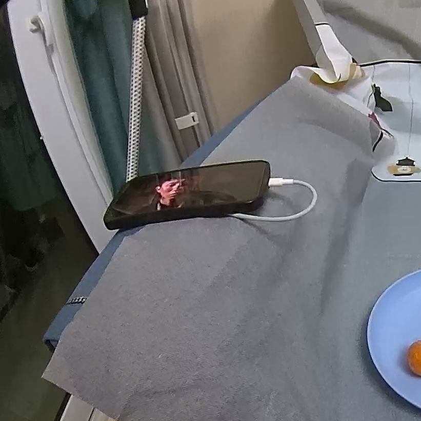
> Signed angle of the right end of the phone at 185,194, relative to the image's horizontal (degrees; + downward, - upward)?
-8
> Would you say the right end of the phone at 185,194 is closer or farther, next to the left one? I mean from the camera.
closer
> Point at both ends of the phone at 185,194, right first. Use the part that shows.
270,185 and 102,209
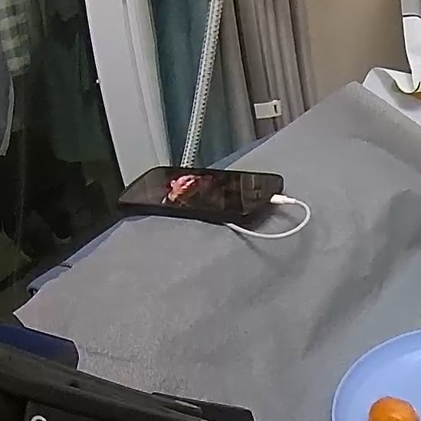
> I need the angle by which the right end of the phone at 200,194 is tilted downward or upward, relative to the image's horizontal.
downward by 3°
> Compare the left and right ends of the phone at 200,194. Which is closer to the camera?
the right end
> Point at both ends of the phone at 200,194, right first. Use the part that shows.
283,199 and 118,191
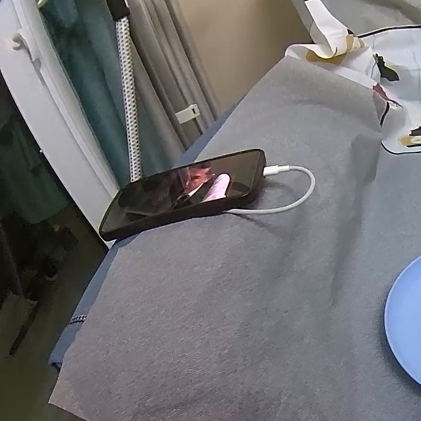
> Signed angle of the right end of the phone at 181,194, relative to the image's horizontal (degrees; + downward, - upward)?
-17
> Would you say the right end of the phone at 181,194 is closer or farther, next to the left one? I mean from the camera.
closer
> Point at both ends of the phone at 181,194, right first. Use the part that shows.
267,172 and 97,223
